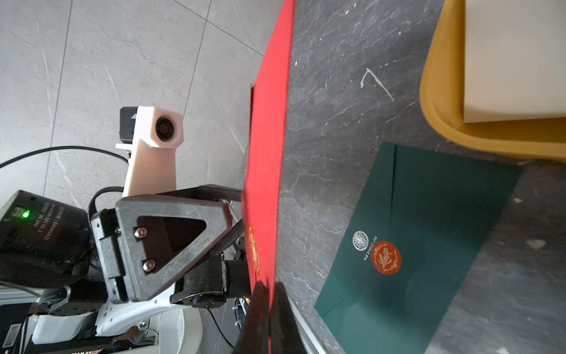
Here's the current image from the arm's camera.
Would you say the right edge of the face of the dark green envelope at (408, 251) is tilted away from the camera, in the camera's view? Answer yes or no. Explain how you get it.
Normal (right, down, forward): [-0.80, -0.19, -0.56]
Result: No
